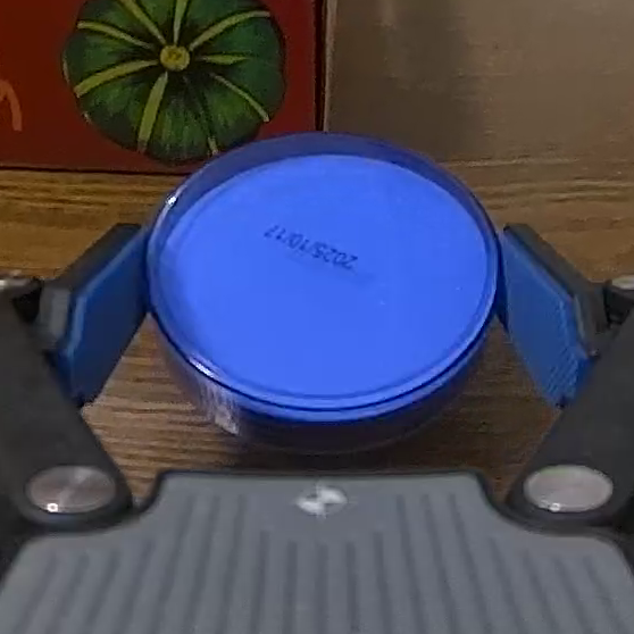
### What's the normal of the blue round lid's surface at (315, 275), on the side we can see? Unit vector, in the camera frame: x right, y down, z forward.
(0.03, -0.59, -0.81)

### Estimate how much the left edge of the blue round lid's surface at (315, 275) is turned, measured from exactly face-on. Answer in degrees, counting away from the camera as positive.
-2

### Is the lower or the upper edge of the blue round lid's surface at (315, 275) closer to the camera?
Lower.

